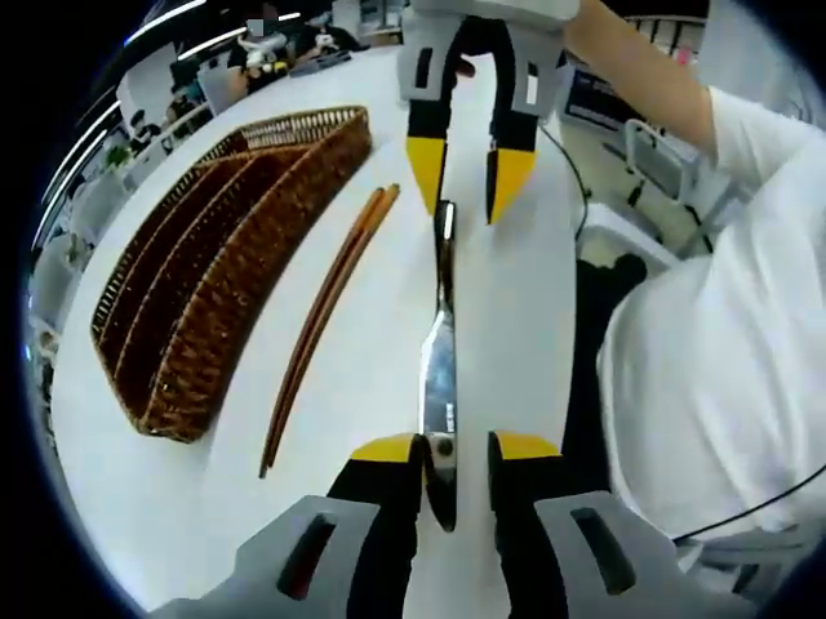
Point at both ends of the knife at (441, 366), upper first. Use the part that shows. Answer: (446, 200) and (436, 530)
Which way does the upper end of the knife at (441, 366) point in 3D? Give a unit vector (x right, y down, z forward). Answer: [0.08, -0.87, 0.48]
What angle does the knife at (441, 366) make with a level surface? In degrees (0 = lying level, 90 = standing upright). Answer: 0 degrees.
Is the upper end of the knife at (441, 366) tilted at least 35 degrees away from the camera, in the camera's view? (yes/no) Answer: No.
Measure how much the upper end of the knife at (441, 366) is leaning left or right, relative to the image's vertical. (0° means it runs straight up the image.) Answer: 2 degrees right.
